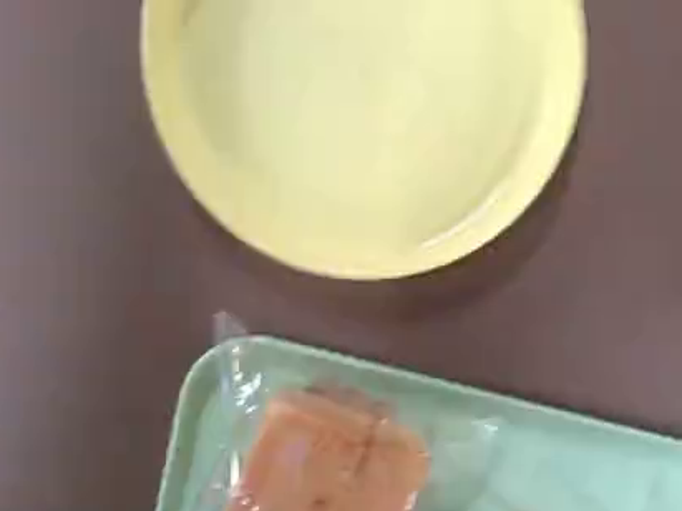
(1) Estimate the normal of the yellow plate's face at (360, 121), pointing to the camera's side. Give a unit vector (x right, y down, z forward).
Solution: (-0.03, -0.10, -0.99)
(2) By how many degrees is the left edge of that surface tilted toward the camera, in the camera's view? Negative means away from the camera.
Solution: 0
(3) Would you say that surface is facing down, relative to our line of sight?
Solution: no
